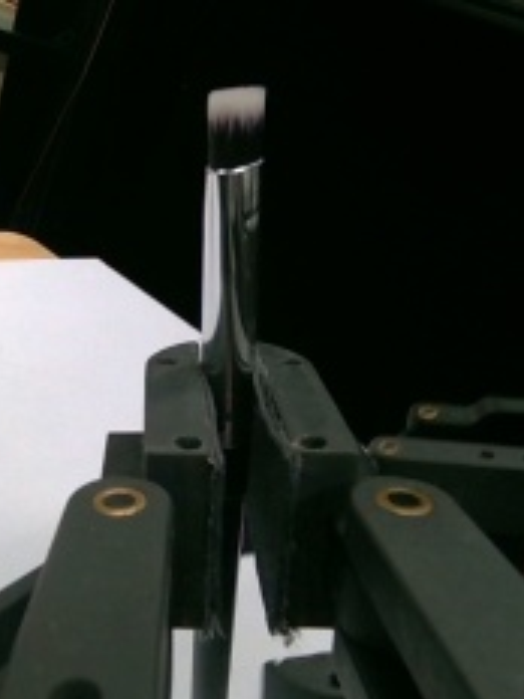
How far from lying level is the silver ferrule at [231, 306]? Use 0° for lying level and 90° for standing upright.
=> 67 degrees
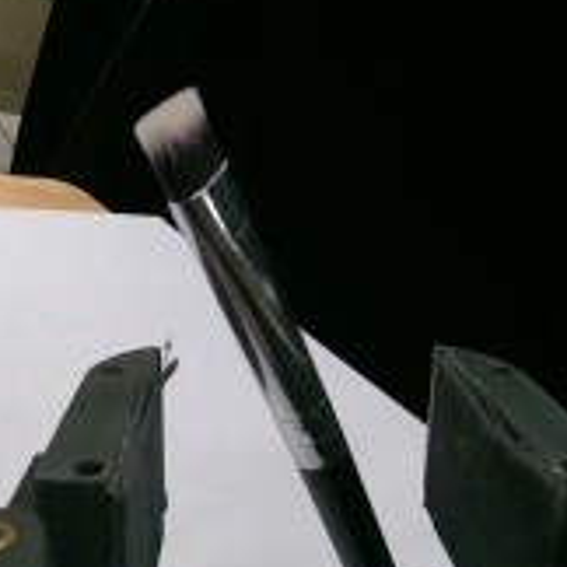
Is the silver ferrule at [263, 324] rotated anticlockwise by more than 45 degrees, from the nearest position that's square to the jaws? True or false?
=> false
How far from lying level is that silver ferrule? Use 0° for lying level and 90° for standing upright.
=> 43 degrees
